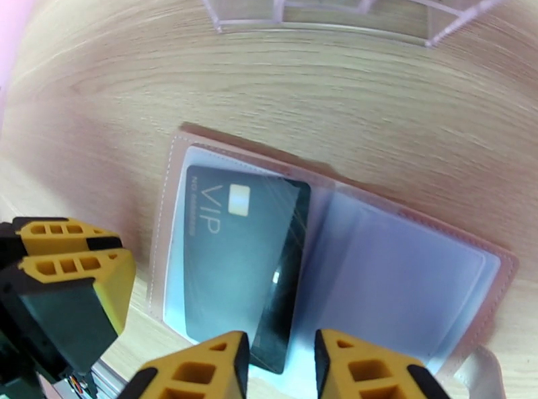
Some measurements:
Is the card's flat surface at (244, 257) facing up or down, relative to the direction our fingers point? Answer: Up.
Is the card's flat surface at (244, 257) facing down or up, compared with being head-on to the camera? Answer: Down.
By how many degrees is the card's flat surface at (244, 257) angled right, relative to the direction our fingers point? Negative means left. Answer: -21
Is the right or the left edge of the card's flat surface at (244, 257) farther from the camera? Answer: Left.
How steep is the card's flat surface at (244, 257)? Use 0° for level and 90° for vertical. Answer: 1 deg.
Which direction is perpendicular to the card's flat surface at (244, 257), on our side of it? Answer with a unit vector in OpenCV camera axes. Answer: (-0.38, 0.14, -0.91)
